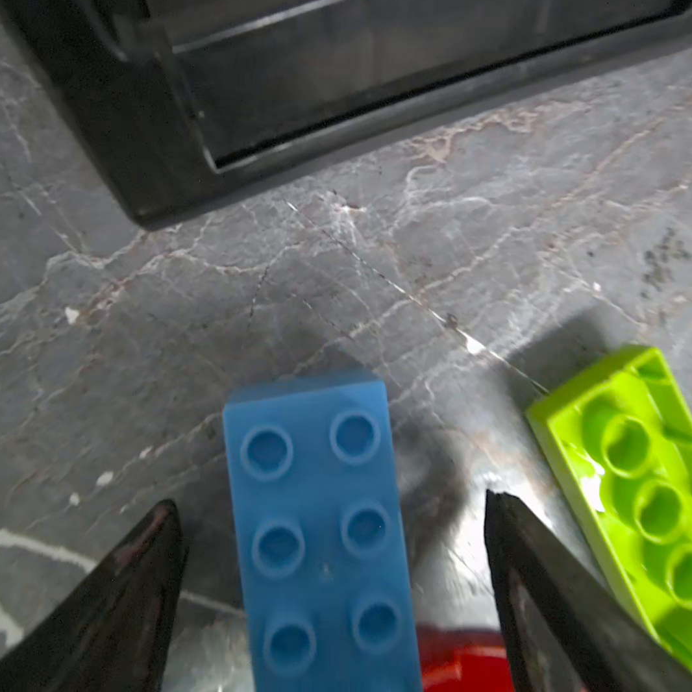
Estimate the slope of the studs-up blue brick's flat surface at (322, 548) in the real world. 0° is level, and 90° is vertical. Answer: 4°.
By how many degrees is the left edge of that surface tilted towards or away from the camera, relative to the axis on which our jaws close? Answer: Towards the camera by 6°.
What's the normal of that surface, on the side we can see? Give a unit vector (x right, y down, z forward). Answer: x=0.14, y=0.03, z=-0.99
